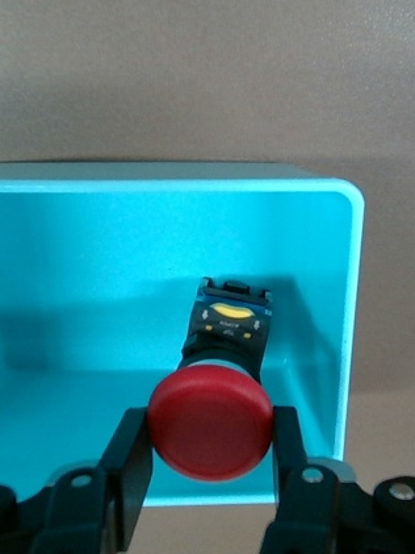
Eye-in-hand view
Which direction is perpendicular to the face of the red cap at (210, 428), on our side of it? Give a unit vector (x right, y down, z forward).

(-0.10, 0.27, -0.96)

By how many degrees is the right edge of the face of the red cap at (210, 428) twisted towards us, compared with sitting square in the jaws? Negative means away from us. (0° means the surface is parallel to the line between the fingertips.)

2

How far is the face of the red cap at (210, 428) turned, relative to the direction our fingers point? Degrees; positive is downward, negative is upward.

7

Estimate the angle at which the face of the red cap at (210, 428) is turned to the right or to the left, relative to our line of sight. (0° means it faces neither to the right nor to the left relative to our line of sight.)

6° left

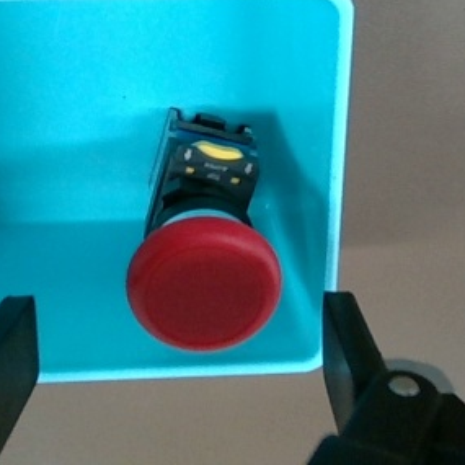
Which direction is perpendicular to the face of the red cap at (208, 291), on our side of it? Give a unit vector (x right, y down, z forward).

(0.10, 0.51, -0.85)

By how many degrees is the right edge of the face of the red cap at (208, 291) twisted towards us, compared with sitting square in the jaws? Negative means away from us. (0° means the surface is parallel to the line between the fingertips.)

-4

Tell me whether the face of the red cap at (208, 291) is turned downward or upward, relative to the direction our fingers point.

Down

